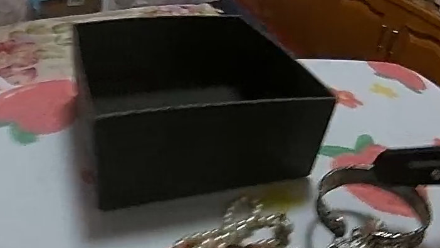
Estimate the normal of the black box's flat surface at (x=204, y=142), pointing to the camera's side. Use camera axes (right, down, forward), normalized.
[0.37, 0.56, -0.75]
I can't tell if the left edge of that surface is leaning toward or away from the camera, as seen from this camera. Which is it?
Toward
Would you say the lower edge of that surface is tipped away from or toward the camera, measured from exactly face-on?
Away
